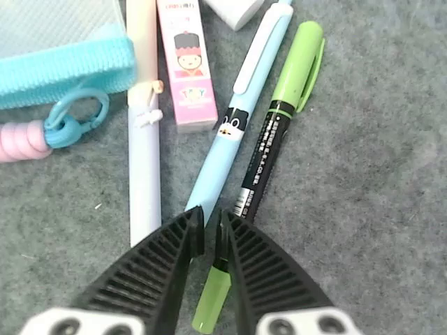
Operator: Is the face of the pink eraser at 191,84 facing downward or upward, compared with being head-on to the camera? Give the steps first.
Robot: Normal (right, down, forward): (0.11, -0.10, -0.99)
Result: upward
